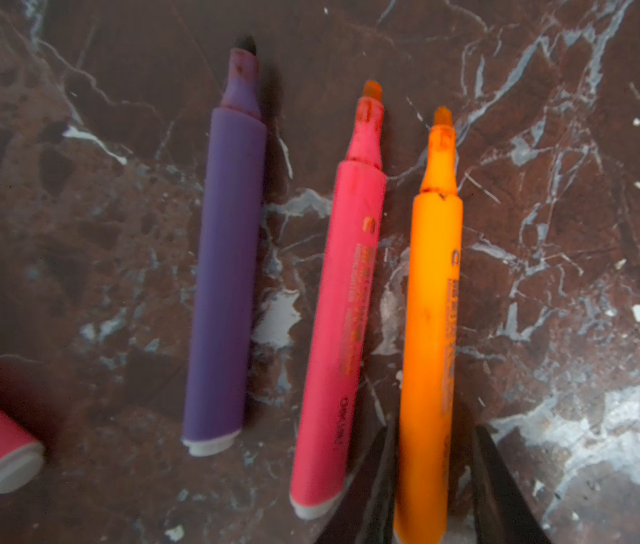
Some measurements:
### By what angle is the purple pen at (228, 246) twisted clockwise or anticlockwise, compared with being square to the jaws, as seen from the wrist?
clockwise by 5°

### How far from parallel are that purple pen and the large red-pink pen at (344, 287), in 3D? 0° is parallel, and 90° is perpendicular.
5°

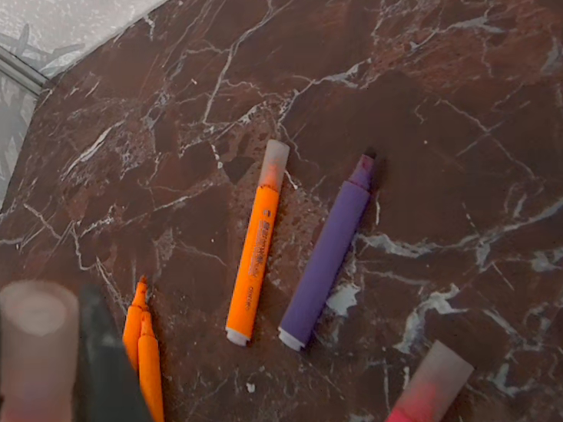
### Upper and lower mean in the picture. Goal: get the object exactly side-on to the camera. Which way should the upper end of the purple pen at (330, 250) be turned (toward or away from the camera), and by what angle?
turn it toward the camera by 5°

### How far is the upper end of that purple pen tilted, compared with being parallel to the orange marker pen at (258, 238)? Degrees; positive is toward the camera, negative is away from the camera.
11

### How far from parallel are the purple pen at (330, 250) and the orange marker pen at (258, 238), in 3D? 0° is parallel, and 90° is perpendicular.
16°

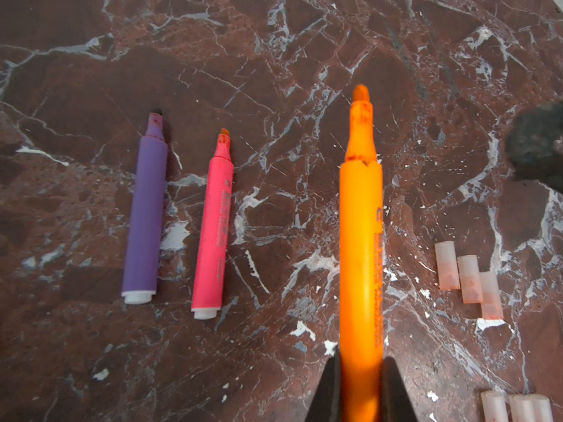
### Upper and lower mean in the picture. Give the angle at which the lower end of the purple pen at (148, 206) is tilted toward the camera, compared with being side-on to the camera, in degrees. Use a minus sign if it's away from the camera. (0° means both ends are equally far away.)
20

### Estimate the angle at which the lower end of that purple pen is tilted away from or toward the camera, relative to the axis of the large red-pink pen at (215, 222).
toward by 1°

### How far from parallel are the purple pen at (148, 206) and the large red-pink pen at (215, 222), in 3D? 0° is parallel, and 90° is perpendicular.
4°

